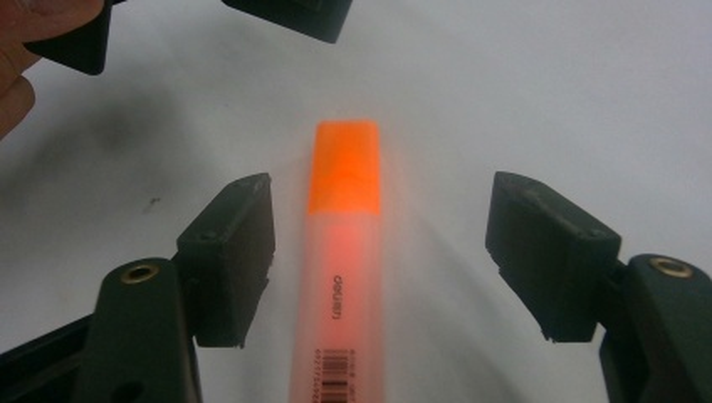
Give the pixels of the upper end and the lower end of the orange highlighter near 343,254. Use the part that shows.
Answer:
346,120 and 339,402
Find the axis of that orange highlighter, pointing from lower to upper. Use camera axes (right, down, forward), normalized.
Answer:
(0.00, -0.86, 0.50)
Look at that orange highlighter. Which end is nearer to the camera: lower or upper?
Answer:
the lower end
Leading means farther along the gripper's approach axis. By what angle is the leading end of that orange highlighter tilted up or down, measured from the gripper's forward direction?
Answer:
up by 42°
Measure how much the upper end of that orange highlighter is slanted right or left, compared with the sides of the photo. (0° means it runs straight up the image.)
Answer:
right by 1°
